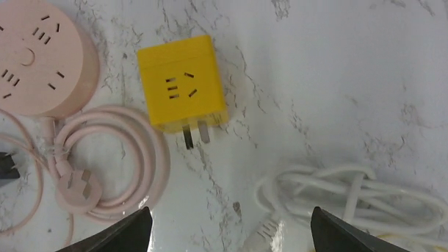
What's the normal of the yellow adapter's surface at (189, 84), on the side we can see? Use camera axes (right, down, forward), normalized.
[-0.06, -0.16, -0.98]
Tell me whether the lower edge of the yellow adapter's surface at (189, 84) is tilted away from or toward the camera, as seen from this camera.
Toward the camera.
